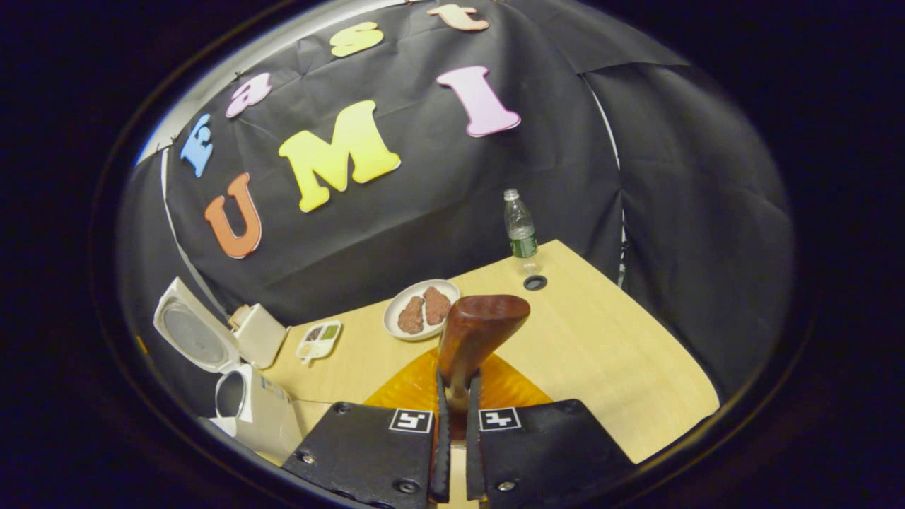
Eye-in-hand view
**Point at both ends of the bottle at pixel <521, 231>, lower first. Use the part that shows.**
<530, 275> and <510, 189>

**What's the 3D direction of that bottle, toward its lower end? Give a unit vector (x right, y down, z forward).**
x=0.28, y=0.91, z=0.31

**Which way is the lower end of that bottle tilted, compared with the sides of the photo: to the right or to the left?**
Right.

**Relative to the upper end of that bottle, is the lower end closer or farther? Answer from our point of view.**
Farther.

